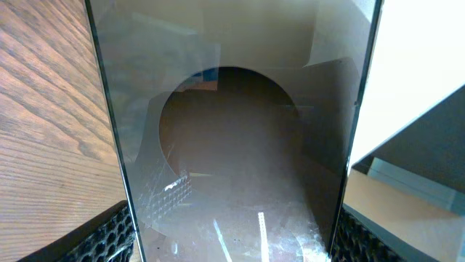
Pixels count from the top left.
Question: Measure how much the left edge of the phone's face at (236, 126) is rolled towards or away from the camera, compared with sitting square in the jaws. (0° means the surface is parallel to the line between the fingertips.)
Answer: 2° away

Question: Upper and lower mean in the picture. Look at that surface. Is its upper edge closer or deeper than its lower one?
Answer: closer

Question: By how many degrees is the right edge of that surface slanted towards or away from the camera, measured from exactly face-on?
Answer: 2° towards

